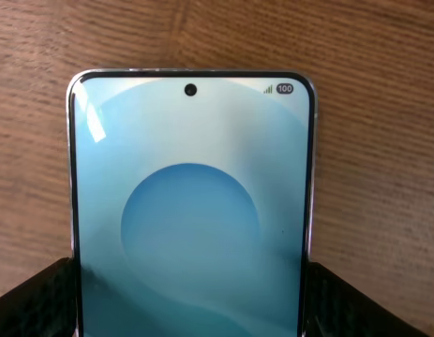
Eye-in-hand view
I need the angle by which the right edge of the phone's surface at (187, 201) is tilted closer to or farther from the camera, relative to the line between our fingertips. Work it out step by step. Normal (right, down, forward): (0.12, 0.10, -0.99)
Line between the fingertips: (1.00, 0.01, 0.08)
Result: 2 degrees farther from the camera
